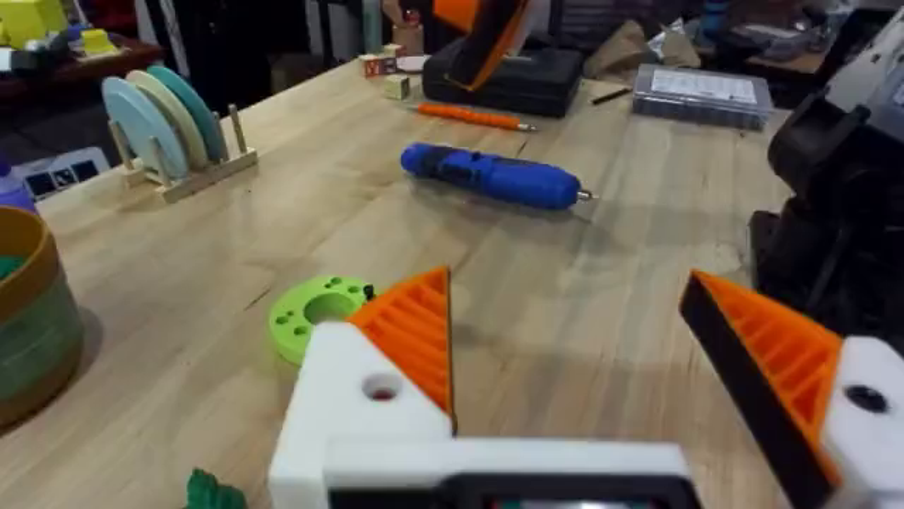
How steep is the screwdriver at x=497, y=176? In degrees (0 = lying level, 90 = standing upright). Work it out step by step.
Ends: left x=402, y=153; right x=594, y=199
Axis, right to left (right, down, forward): x=-0.88, y=-0.28, z=0.38
Up: x=0.02, y=-0.81, z=-0.58
Result: 1°
